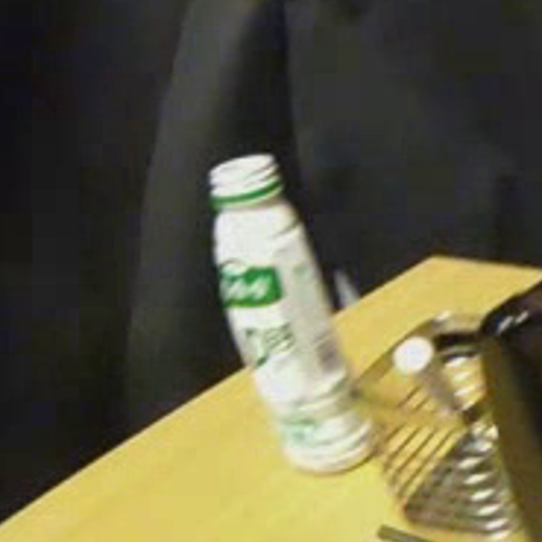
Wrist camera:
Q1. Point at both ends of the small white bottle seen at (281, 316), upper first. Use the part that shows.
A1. (238, 158) and (342, 470)

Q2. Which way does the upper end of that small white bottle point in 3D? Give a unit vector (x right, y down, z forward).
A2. (-0.26, -0.93, -0.28)

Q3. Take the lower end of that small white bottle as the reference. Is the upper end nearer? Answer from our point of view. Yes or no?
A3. Yes

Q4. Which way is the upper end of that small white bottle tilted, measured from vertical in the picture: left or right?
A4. Left

